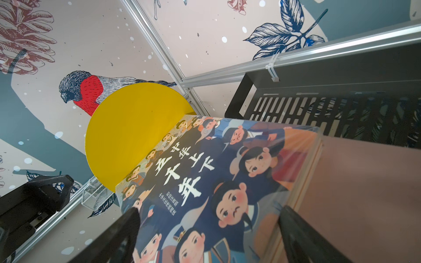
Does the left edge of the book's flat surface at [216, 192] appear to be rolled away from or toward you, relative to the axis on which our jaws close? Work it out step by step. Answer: Normal (right, down, forward): (-0.50, -0.69, -0.51)
Line between the fingertips: (1.00, 0.00, 0.02)
Result: away from me
